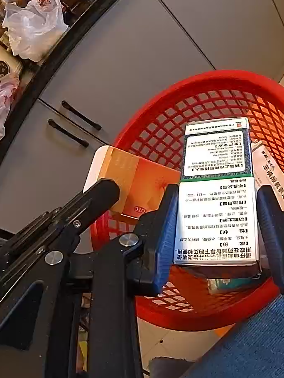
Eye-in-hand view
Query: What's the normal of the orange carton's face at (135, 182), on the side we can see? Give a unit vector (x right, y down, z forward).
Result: (0.34, 0.17, -0.92)
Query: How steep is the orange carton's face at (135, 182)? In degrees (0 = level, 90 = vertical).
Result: 70 degrees
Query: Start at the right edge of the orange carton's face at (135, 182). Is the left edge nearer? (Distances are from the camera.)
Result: yes
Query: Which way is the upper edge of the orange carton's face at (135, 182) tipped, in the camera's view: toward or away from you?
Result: toward me
